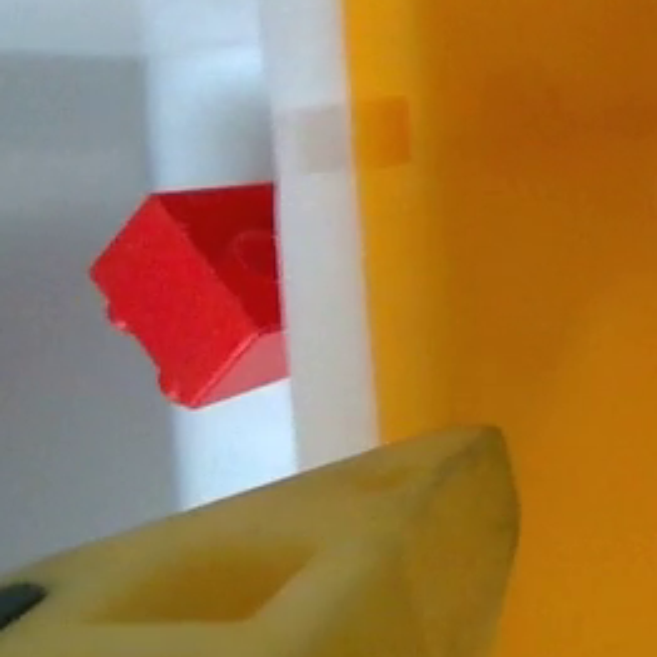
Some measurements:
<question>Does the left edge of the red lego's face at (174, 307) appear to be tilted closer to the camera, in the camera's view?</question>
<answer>no</answer>
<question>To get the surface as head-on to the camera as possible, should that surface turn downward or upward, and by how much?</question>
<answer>turn it 12° up</answer>
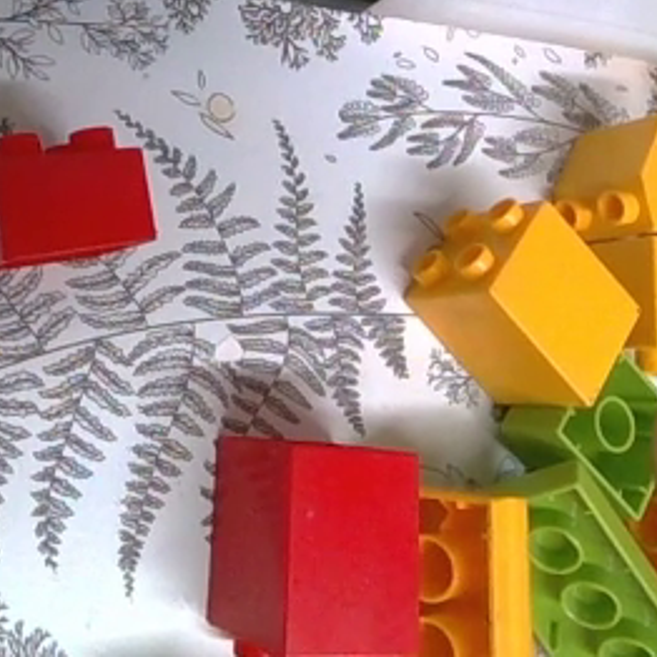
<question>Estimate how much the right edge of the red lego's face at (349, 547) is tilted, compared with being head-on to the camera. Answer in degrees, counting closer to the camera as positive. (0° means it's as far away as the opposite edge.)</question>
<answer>-32</answer>
